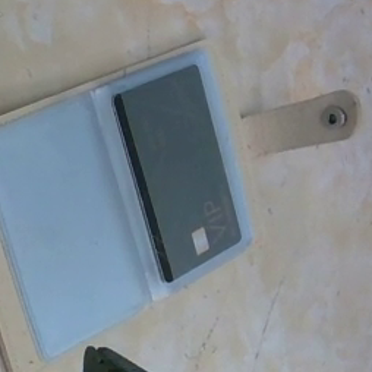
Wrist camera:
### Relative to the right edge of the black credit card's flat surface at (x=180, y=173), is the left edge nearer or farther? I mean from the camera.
nearer

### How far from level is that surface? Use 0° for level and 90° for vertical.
1°

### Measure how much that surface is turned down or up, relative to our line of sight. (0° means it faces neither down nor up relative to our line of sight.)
8° up

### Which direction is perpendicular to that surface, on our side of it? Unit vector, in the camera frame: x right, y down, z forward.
(0.75, -0.08, -0.66)

